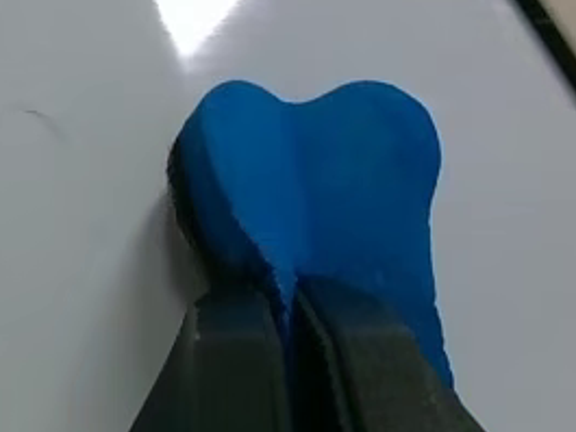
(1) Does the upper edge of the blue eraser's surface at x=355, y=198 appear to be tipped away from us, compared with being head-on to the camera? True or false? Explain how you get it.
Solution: Normal (right, down, forward): (0.30, -0.37, -0.88)
Result: true
